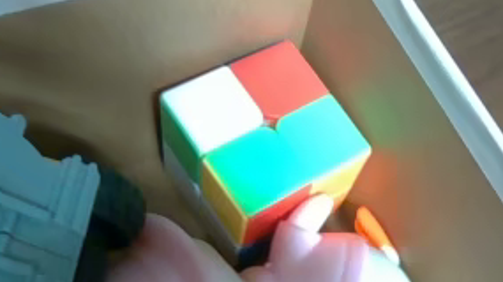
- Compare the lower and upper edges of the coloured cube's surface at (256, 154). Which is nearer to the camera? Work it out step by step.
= Normal (right, down, forward): (0.10, -0.48, -0.87)
Result: lower
